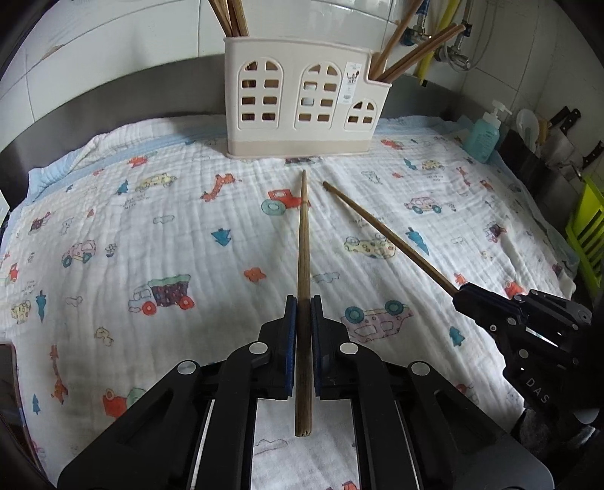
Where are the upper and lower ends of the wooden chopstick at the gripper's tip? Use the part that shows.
[304, 170] and [304, 436]
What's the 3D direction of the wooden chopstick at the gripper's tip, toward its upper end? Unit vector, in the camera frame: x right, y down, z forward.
[0.01, -0.66, 0.75]
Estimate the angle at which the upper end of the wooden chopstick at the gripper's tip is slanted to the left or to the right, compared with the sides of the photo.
0 degrees
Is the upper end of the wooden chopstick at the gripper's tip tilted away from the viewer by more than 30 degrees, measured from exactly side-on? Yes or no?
yes
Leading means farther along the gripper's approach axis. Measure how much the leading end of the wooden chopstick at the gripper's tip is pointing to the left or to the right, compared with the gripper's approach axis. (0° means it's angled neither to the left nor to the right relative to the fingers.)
0 degrees
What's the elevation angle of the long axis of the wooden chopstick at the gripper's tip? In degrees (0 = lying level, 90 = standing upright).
11 degrees
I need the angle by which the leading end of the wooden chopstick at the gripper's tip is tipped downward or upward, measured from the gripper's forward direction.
up by 26 degrees
